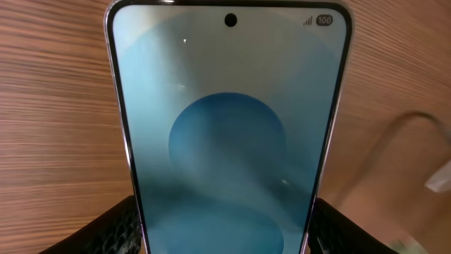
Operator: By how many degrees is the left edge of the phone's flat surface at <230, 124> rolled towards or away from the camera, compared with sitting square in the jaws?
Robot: 2° towards.
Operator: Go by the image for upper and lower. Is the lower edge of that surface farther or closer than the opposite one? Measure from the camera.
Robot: Farther.
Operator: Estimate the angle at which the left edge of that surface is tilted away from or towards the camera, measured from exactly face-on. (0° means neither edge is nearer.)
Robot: 3° towards.
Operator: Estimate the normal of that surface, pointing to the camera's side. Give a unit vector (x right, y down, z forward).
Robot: [0.02, 0.37, -0.93]
